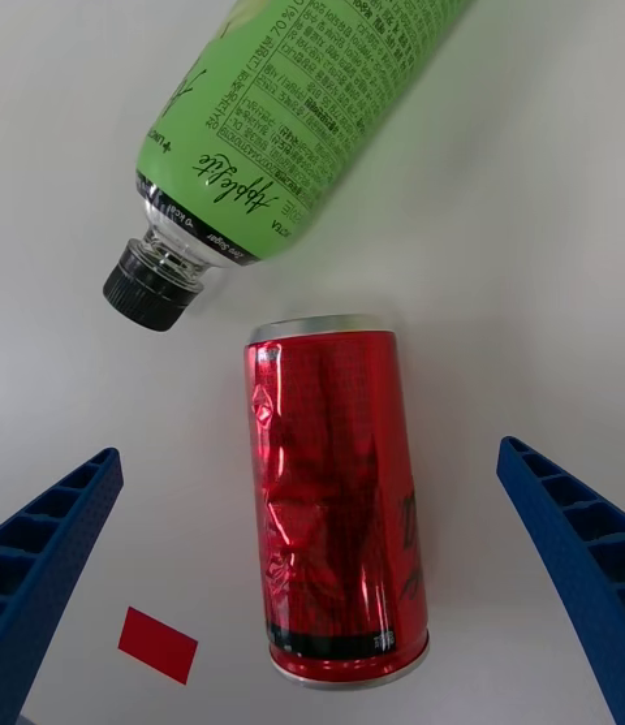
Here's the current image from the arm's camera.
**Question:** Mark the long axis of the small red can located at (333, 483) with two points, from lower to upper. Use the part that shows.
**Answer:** (352, 687) and (317, 317)

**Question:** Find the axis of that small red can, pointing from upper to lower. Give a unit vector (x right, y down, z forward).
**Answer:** x=0.09, y=1.00, z=-0.03

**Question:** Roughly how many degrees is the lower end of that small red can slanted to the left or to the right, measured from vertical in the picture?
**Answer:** 5° right.

